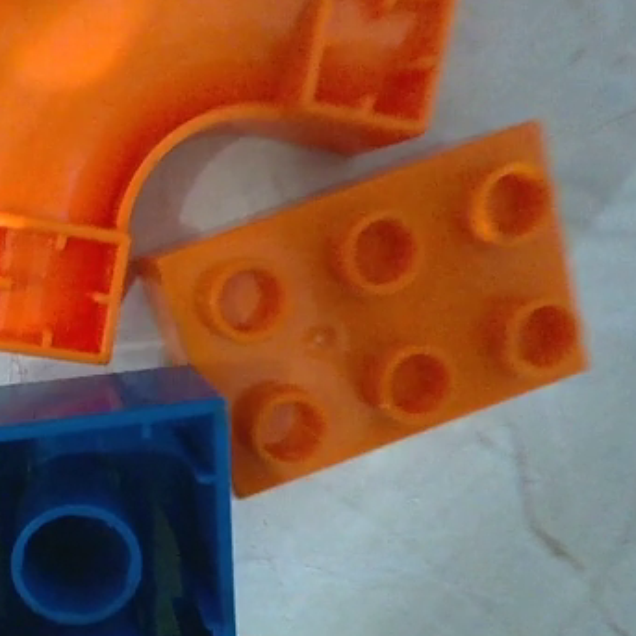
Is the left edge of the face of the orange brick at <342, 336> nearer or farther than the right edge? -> Nearer
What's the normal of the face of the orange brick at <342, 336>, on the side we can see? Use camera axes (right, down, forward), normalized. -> x=0.37, y=0.06, z=-0.93
